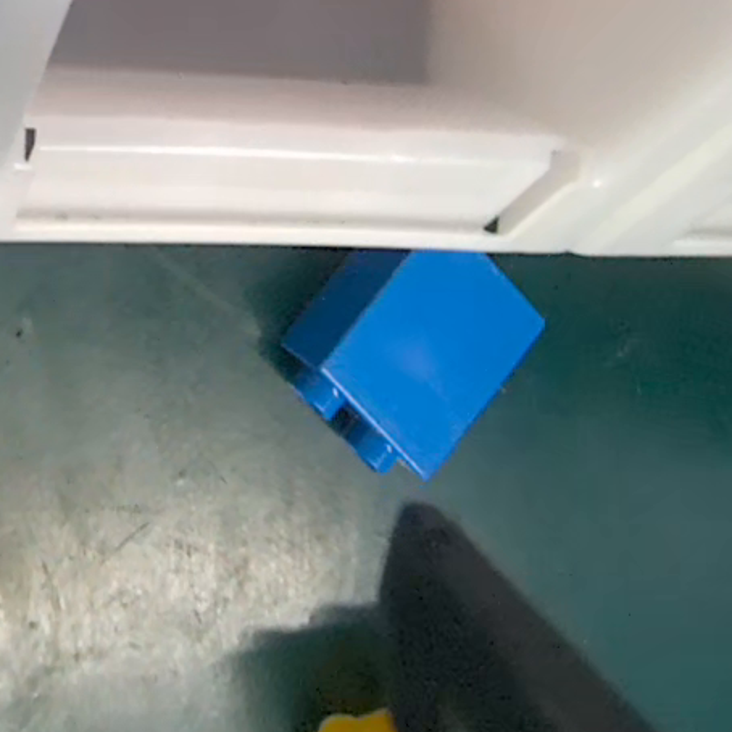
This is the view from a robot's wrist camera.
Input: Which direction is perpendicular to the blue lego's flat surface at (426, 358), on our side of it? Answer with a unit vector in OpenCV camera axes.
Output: x=0.50, y=0.35, z=-0.79
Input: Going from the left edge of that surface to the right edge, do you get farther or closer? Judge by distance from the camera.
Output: Farther.
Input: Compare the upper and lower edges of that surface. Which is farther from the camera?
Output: Lower.
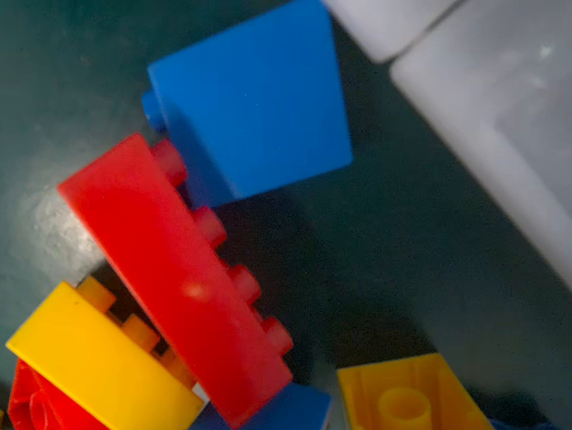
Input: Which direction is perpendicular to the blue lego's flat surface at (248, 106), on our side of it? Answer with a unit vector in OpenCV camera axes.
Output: x=0.08, y=0.20, z=-0.98
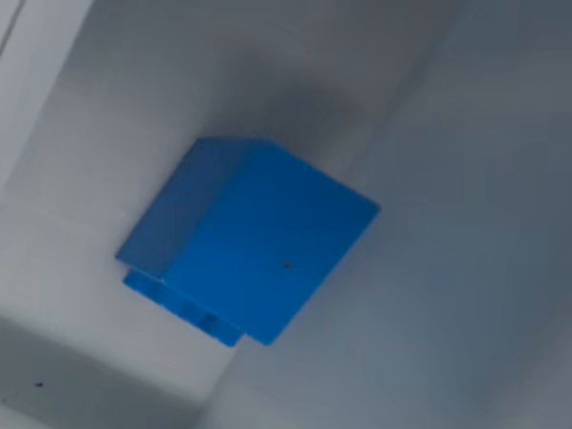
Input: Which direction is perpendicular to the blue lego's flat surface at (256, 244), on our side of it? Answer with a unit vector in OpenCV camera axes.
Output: x=0.47, y=0.10, z=-0.88
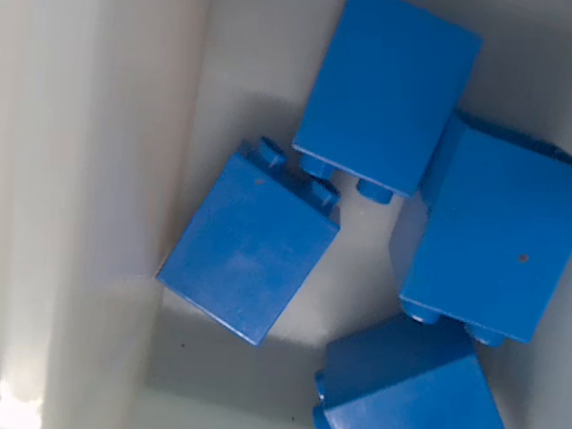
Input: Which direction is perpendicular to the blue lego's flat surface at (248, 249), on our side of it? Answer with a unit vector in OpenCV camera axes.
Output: x=-0.07, y=0.24, z=-0.97
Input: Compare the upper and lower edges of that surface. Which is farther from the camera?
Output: Lower.
